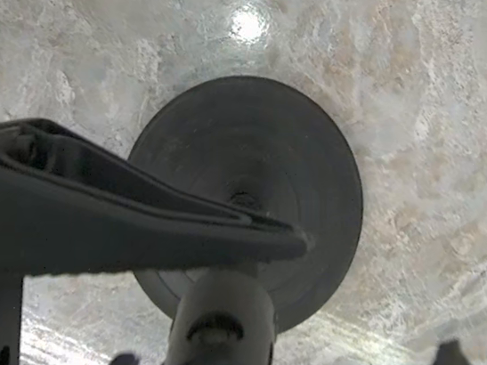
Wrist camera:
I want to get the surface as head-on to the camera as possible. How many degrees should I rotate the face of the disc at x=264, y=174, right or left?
turn it left by 3°

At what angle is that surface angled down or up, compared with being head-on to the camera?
down by 8°

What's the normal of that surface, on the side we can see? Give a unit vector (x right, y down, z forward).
[0.02, 0.15, -0.99]

